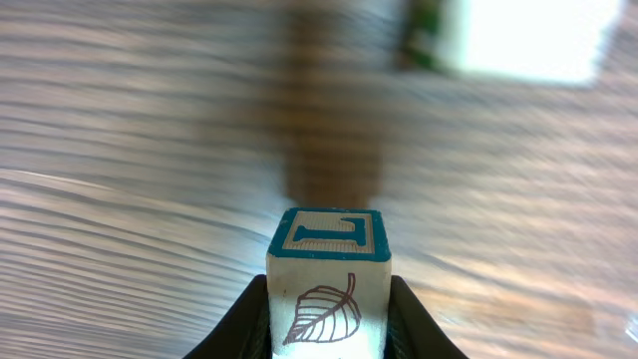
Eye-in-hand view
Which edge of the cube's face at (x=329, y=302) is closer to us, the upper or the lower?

upper

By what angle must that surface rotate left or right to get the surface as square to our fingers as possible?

turn it 2 degrees right

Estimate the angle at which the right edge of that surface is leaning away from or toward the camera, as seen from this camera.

1 degree toward

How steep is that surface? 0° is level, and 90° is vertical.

10 degrees

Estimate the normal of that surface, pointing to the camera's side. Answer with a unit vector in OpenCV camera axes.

[-0.04, 0.22, -0.97]

